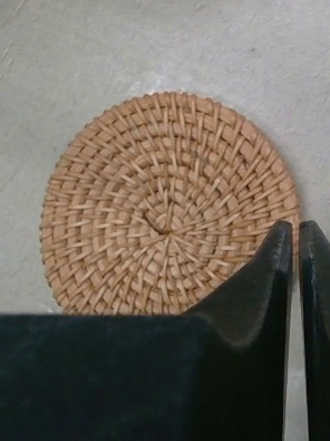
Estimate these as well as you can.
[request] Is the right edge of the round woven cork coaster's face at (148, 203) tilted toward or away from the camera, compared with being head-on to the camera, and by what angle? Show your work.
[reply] Normal (right, down, forward): x=-0.38, y=0.04, z=-0.92
Result: 24° toward the camera
